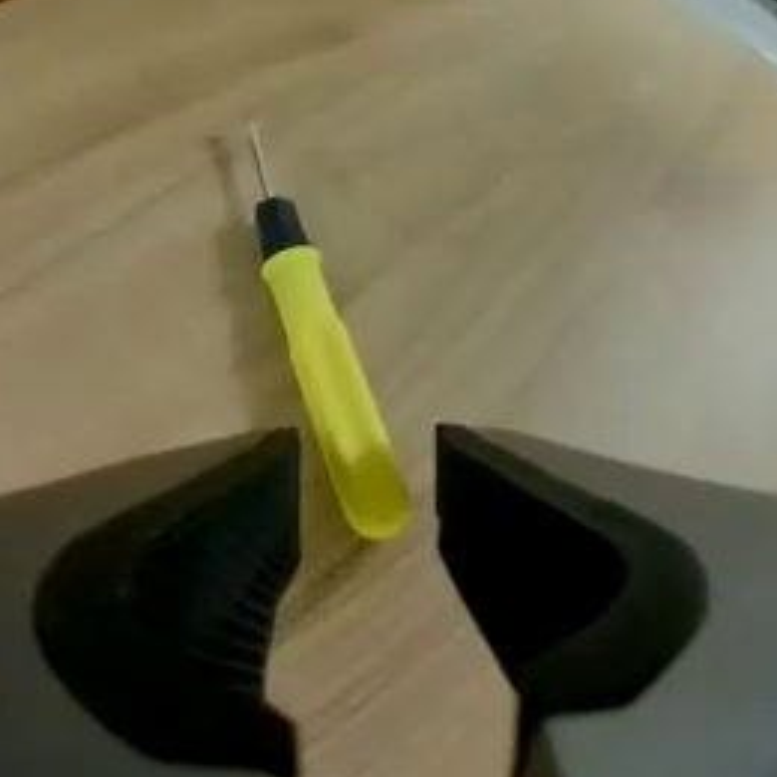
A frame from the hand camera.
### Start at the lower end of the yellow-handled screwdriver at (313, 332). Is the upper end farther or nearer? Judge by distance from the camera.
Farther

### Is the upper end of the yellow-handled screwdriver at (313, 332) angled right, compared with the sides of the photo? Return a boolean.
False

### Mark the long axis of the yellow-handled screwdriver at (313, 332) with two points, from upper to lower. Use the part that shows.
(250, 134) and (389, 537)

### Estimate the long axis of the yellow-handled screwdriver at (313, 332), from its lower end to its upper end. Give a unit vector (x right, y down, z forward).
(-0.37, -0.91, 0.17)

